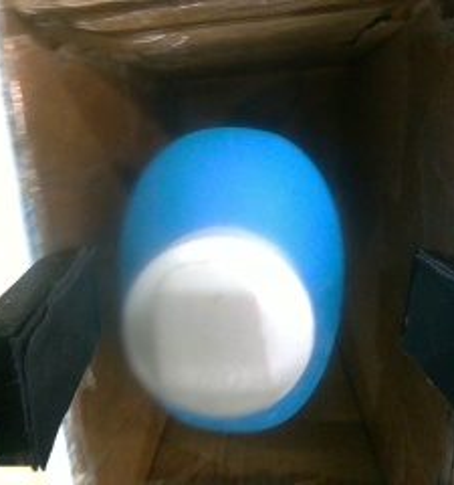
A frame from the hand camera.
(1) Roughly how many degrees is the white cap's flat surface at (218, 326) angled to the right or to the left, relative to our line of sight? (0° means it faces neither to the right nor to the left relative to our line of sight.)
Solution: To the left by 6°.
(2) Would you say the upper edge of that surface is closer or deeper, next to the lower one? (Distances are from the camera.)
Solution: Closer.
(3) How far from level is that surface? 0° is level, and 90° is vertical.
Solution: 2°.
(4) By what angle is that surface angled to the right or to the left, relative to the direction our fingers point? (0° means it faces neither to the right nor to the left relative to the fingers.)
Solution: To the left by 7°.
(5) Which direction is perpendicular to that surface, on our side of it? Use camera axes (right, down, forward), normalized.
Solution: [-0.08, 0.23, -0.97]
